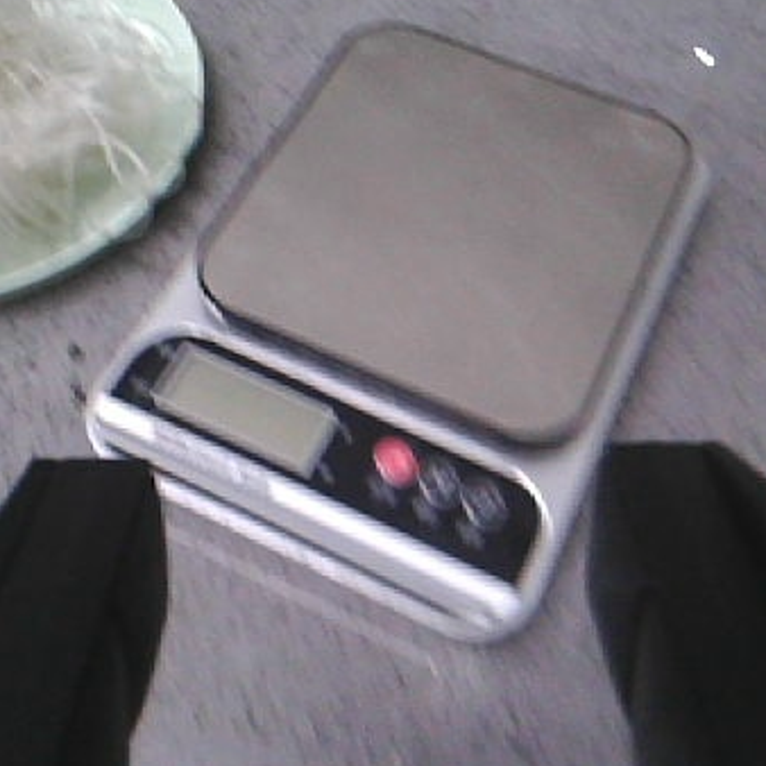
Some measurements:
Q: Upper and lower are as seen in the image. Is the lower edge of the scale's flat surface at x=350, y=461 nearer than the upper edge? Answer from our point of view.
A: Yes.
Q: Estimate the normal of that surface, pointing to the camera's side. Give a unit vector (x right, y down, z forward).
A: (0.00, -0.35, -0.94)
